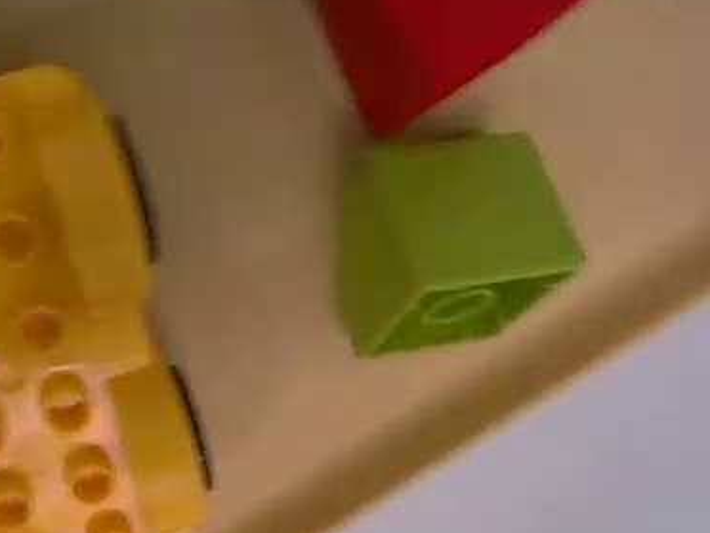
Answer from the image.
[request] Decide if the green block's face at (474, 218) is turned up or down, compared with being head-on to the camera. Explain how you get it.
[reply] Normal (right, down, forward): (0.31, -0.50, -0.81)
Result: Up
